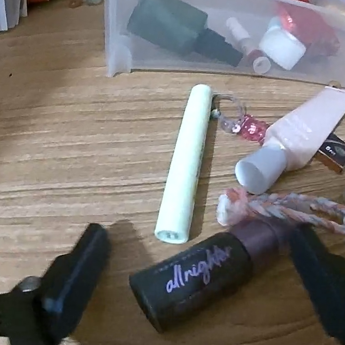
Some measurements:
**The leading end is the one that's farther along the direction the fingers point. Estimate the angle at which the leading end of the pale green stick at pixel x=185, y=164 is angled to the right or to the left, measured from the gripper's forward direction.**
to the right by 10 deg

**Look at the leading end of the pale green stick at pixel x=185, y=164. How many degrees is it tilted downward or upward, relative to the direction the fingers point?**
upward by 35 deg

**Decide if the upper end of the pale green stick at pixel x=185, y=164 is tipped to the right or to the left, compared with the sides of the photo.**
to the right

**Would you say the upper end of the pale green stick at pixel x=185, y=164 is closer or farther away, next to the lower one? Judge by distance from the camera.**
farther away

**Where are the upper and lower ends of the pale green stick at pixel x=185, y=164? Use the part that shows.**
x=203, y=84 and x=169, y=243

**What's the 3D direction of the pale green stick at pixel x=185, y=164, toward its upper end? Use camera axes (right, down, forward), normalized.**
x=0.19, y=-0.80, z=0.57

